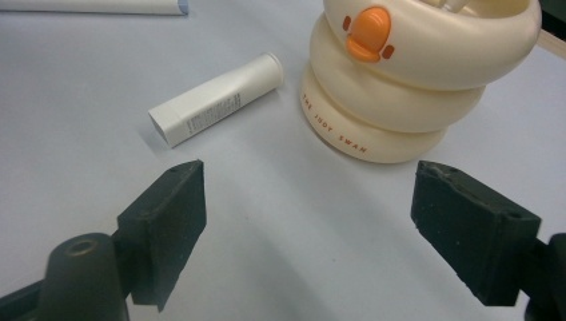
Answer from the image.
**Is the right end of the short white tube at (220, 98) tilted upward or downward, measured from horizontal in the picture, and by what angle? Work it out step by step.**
Ends: right (281, 67); left (157, 130)
Result: upward by 27°

